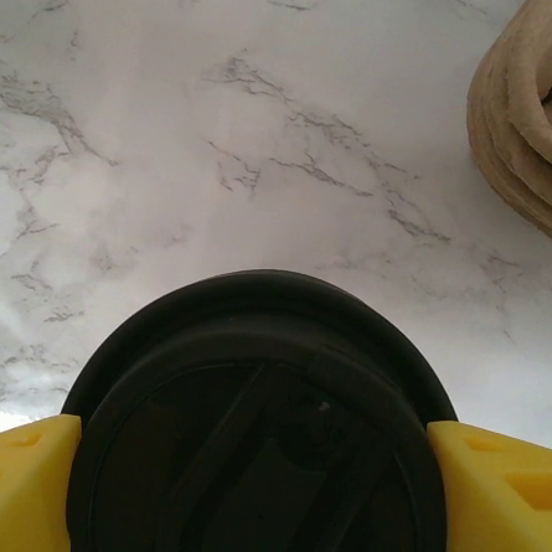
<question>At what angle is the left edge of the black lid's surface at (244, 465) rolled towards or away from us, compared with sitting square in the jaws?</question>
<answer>3° away from us</answer>
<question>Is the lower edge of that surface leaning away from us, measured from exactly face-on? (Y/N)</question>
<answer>Y</answer>
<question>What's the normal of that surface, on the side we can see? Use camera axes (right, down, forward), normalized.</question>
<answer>[0.00, 0.18, -0.98]</answer>
